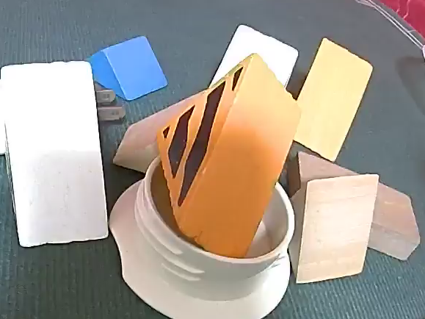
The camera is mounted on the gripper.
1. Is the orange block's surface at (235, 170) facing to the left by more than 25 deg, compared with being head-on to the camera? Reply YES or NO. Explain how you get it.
Normal (right, down, forward): (0.58, 0.01, -0.81)
Result: NO
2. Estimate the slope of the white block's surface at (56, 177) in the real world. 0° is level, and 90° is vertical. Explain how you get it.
Normal (right, down, forward): (0.48, -0.02, -0.88)
Up: (0.28, -0.75, -0.60)
Result: 48 deg
